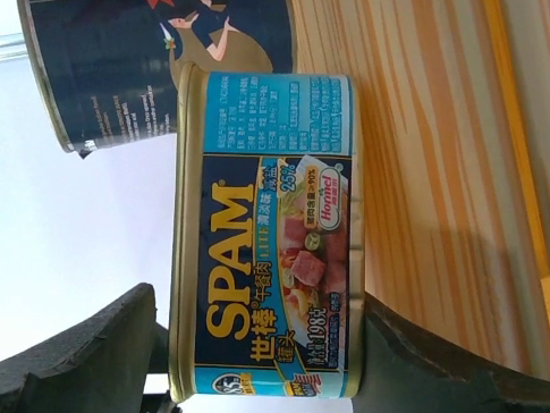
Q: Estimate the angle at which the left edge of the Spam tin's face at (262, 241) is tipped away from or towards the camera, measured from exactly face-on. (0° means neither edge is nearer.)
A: 2° away from the camera
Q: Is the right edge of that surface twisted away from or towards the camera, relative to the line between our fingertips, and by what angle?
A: 4° towards the camera
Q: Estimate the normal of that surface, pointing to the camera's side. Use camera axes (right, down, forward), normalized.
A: (-0.01, -0.18, -0.98)
